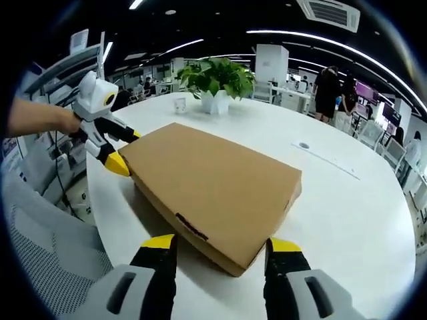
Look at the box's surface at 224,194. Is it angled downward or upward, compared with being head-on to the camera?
upward

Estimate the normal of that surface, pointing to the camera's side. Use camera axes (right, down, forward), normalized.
[-0.08, -0.82, -0.56]

